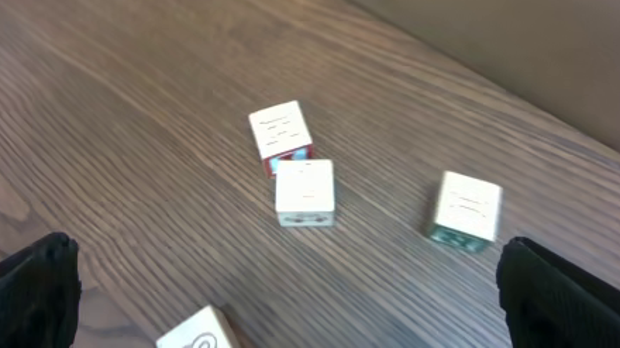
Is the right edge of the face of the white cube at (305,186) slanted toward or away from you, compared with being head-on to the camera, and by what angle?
1° toward me

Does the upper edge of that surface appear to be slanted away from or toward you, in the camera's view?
away from me

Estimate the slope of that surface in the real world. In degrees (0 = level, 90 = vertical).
2°

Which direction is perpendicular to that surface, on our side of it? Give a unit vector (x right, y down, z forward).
x=-0.01, y=-0.34, z=-0.94

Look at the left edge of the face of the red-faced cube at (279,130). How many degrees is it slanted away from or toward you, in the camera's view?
6° away from me

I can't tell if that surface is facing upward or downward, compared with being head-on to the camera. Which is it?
upward

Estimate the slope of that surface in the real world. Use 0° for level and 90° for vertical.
0°

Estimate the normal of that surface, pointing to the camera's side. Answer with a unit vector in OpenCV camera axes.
x=-0.03, y=-0.37, z=-0.93

